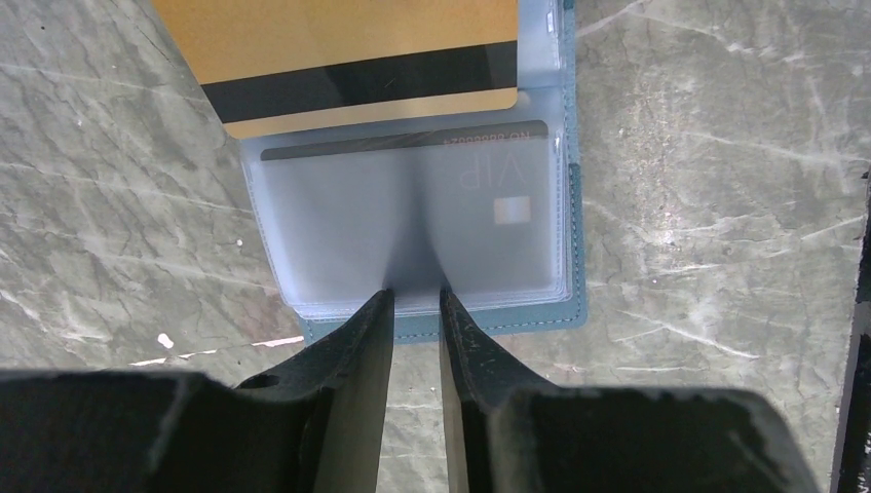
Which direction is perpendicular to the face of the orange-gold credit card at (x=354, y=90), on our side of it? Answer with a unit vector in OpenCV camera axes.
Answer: [0.03, 0.75, -0.66]
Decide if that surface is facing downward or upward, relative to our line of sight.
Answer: down
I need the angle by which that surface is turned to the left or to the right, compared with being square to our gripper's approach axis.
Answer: 2° right
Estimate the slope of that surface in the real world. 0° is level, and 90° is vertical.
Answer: 26°
